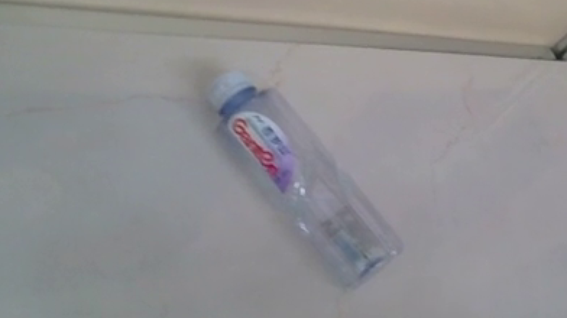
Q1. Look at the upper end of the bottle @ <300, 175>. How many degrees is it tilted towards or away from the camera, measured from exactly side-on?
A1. 7° away from the camera.

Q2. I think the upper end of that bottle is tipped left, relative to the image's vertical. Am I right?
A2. Yes.

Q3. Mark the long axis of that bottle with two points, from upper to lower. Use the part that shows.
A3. <222, 74> and <375, 272>

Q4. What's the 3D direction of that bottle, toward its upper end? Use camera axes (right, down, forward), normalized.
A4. [-0.60, -0.79, 0.16]

